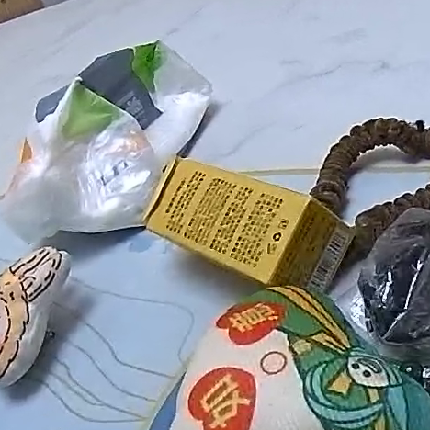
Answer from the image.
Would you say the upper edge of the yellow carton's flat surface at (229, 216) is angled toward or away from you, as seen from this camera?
away
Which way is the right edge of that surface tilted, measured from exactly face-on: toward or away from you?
toward
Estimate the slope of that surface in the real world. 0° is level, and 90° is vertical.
26°
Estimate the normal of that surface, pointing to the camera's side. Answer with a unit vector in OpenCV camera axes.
x=-0.63, y=-0.39, z=-0.67
